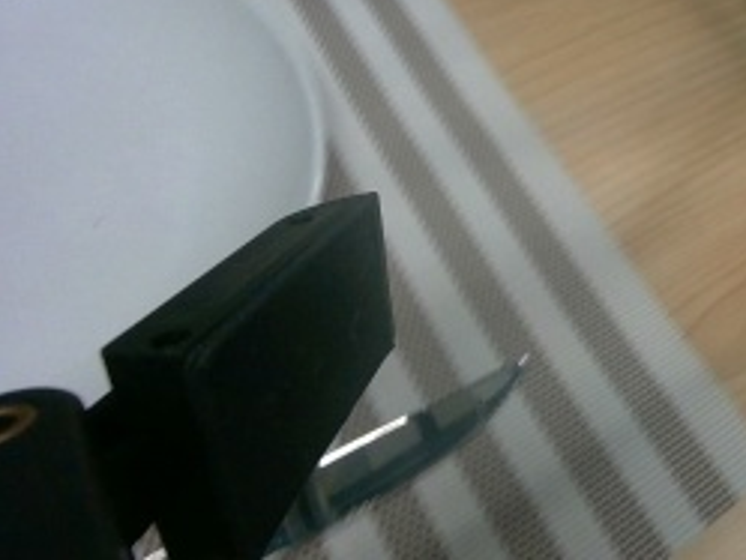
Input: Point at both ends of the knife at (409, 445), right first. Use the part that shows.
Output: (531, 367) and (261, 540)
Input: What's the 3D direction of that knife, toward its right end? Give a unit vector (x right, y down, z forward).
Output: [0.88, -0.46, 0.08]
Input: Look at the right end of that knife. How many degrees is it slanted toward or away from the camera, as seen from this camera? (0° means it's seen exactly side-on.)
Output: 1 degree away from the camera.
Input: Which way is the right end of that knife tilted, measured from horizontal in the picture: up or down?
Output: Up.
